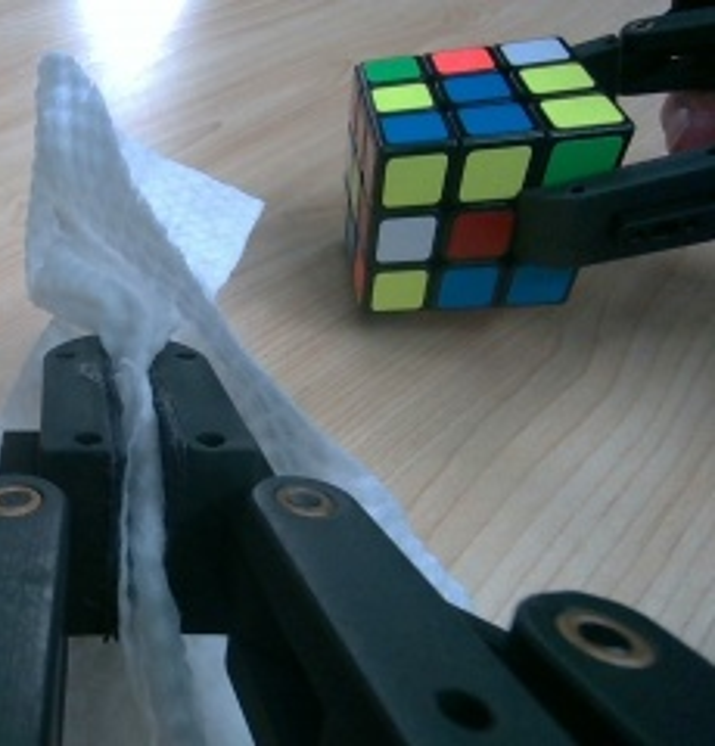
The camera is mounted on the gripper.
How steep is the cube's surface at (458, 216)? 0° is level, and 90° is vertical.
81 degrees

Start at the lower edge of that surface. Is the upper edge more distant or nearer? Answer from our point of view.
nearer

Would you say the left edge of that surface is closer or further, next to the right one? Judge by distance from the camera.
closer

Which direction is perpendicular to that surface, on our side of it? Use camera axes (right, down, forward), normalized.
[0.17, 0.68, -0.72]

